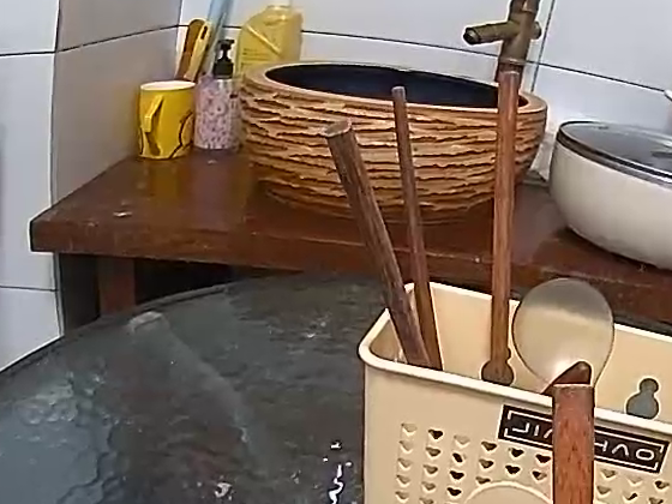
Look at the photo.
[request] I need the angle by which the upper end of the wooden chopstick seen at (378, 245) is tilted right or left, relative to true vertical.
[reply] left by 23 degrees
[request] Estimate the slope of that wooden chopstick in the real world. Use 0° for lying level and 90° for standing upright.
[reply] 64 degrees
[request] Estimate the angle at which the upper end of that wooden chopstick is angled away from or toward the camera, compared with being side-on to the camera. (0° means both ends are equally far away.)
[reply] toward the camera by 30 degrees
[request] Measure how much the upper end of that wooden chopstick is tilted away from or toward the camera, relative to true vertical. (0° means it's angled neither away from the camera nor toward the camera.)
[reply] toward the camera by 12 degrees
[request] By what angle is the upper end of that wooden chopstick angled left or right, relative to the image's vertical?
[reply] left by 19 degrees
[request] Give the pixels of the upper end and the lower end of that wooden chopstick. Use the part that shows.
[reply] (337, 123) and (421, 368)
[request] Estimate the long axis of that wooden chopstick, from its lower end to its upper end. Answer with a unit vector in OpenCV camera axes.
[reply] [-0.33, -0.82, -0.48]
